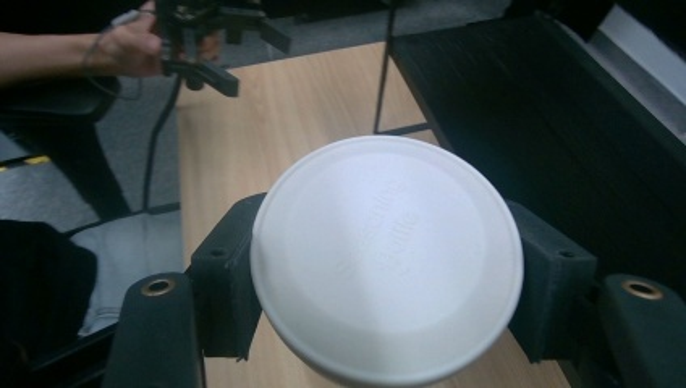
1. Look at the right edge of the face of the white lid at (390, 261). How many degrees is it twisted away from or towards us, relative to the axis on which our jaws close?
3° towards
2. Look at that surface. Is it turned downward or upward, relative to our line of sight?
up
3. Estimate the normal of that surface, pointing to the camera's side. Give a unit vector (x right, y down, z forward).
(-0.05, -0.55, -0.84)
